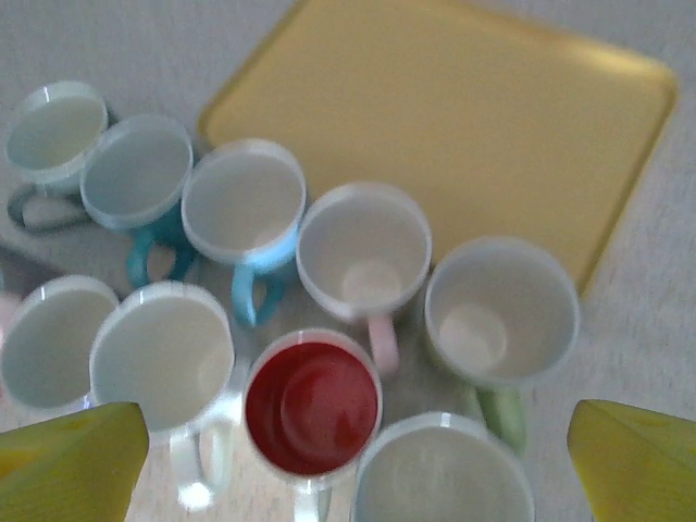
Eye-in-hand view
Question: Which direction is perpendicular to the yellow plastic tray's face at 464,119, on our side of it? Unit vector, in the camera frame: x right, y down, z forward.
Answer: x=-0.11, y=-0.35, z=-0.93

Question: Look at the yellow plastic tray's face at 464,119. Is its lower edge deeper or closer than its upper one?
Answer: Closer.

